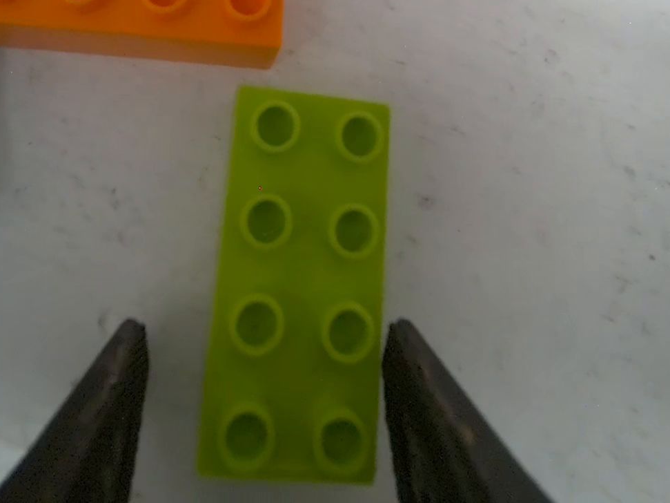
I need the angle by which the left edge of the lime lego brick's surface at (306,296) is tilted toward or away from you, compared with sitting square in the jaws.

5° toward me.

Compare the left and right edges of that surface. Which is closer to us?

The left edge.

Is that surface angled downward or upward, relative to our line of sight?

Downward.

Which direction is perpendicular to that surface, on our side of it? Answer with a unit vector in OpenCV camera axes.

(0.23, 0.12, -0.97)

